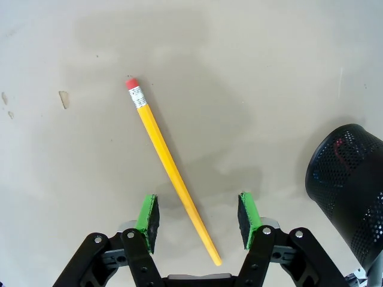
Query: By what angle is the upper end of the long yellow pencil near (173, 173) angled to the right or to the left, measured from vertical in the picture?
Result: 26 deg left
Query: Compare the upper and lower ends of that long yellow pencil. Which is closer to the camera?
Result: upper
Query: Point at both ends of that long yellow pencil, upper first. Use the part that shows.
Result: (129, 79) and (220, 265)
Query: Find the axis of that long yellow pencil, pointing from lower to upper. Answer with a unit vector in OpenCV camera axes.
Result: (-0.34, -0.85, -0.40)
